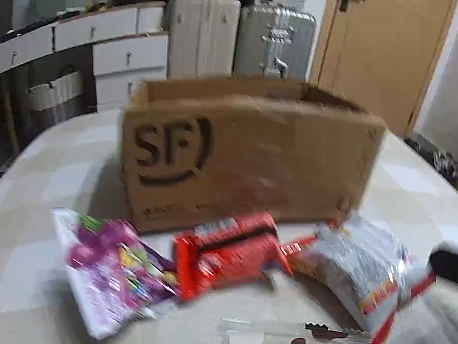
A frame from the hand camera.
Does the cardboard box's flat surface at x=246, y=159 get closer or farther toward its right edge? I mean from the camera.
Farther

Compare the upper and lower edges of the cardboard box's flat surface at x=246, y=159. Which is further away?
Lower

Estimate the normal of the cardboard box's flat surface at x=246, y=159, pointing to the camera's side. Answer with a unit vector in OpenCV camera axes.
x=0.16, y=0.47, z=-0.87

